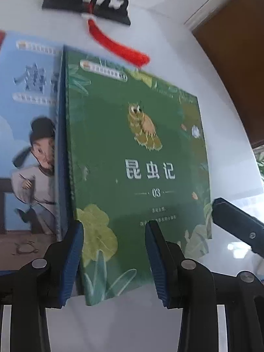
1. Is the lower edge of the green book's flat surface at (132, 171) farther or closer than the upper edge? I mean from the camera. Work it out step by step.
Normal (right, down, forward): (0.62, -0.23, -0.75)
Result: closer
